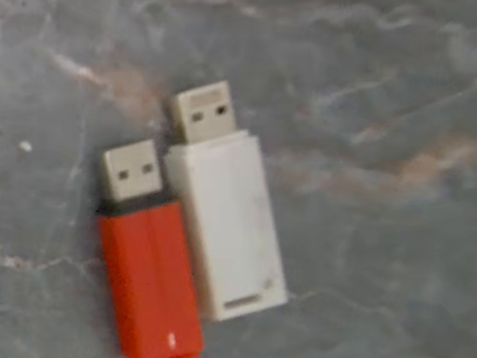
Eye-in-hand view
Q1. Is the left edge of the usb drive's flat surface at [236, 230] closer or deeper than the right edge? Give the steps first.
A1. Normal (right, down, forward): x=0.63, y=0.05, z=-0.77
Result: Closer

